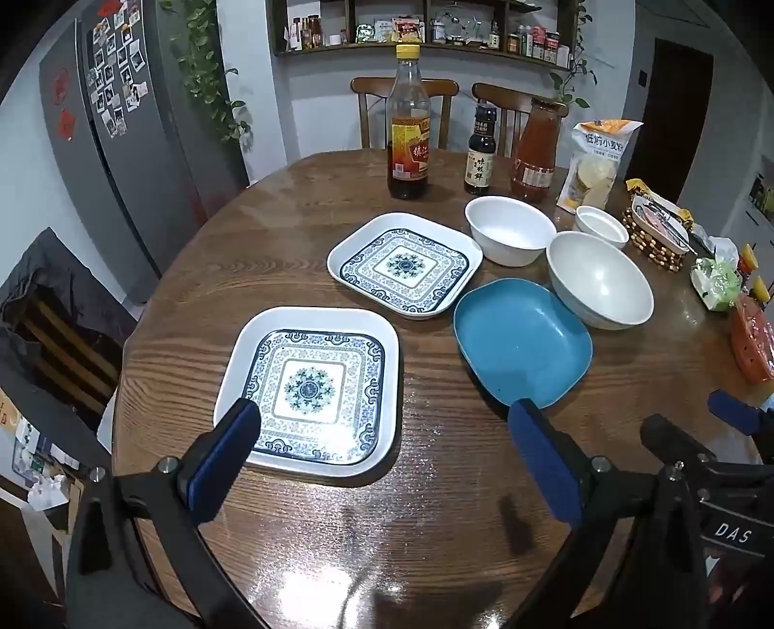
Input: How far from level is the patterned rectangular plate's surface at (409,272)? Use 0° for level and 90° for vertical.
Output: 1°.
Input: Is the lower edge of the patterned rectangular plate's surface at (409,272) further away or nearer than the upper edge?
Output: Nearer.
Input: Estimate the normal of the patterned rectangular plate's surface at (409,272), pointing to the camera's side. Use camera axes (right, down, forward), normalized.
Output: x=-0.01, y=-0.63, z=-0.77
